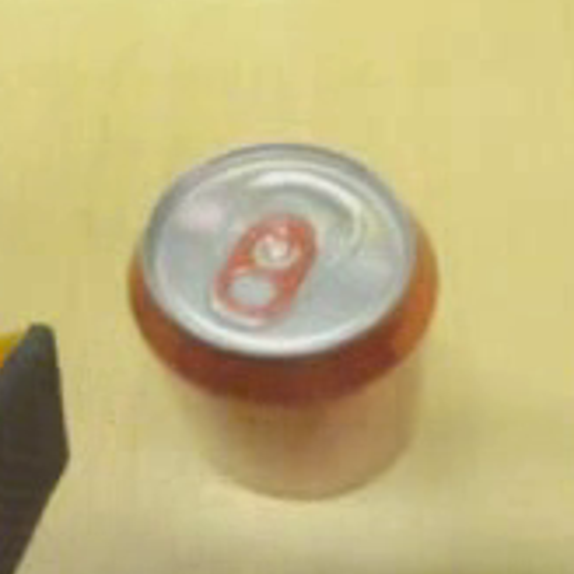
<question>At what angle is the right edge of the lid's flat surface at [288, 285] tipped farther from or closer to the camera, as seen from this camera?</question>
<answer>4° closer</answer>
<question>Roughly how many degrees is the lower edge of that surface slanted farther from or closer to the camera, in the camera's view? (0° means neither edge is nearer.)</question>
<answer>20° closer</answer>
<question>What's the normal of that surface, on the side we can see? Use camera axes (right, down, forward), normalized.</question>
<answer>(-0.06, -0.34, -0.94)</answer>
